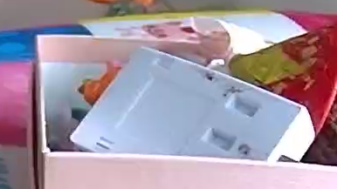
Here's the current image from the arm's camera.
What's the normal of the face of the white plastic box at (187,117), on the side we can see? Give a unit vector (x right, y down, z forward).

x=-0.36, y=-0.59, z=-0.73

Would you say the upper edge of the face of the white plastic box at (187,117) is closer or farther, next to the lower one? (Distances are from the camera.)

Farther.

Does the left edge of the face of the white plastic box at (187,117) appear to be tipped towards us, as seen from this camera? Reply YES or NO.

NO

